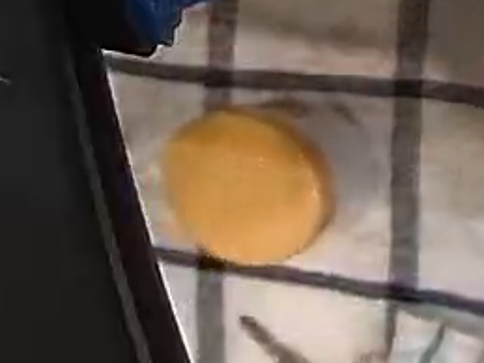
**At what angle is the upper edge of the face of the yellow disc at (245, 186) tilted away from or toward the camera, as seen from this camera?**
toward by 15 degrees

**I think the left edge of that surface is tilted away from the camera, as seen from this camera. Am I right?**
yes

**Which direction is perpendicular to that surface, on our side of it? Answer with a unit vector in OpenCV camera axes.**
(-0.43, 0.22, -0.87)

